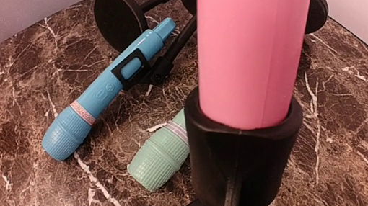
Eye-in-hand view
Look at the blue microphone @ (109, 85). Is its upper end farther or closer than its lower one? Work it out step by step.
Ends: upper (175, 22); lower (49, 154)
Axis, lower to upper (right, down, forward): x=0.63, y=-0.72, z=0.28
Result: Farther.
